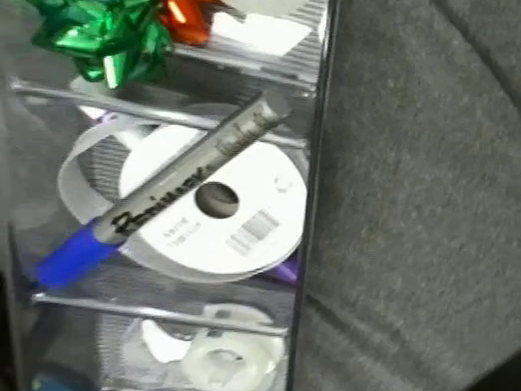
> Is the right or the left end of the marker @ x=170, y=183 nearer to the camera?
the right end
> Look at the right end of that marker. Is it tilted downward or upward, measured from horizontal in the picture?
upward
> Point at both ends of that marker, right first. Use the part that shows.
x=283, y=96 and x=40, y=284
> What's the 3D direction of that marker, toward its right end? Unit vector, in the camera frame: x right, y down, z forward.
(0.60, -0.49, -0.63)
